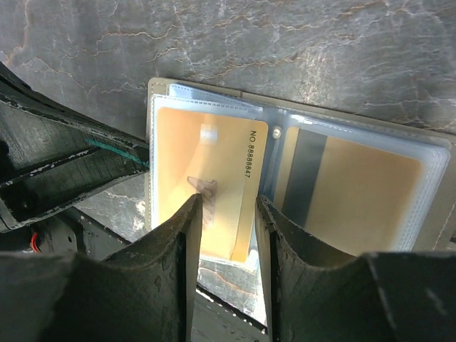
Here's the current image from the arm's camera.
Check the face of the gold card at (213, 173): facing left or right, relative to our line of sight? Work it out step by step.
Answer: Normal (right, down, forward): (-0.34, 0.31, -0.89)
Result: left
